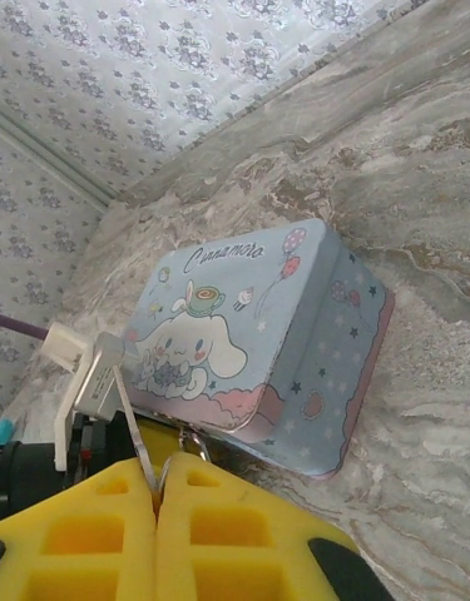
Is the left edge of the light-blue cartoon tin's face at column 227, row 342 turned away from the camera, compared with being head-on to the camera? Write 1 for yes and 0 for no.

1

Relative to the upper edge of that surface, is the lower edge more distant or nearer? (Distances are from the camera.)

nearer

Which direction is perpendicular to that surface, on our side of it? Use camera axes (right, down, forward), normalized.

x=-0.66, y=-0.51, z=-0.55

